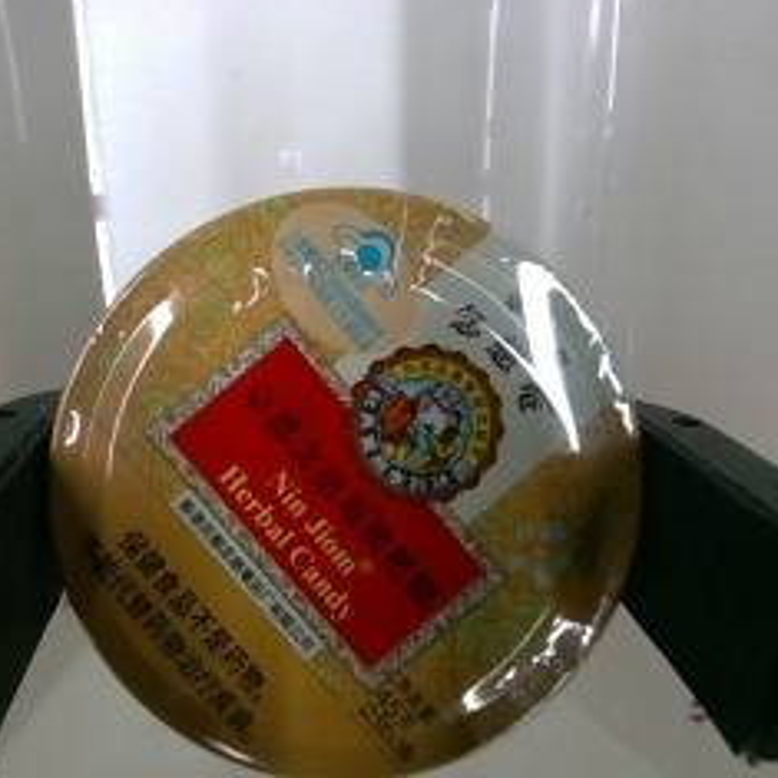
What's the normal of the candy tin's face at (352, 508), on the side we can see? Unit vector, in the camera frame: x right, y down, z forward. x=0.17, y=0.08, z=-0.98
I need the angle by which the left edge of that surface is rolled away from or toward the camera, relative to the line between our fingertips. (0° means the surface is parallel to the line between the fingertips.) 1 degree away from the camera
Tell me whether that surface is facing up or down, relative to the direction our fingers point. up
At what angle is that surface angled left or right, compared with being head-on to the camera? 7 degrees right
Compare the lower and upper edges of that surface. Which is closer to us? the upper edge
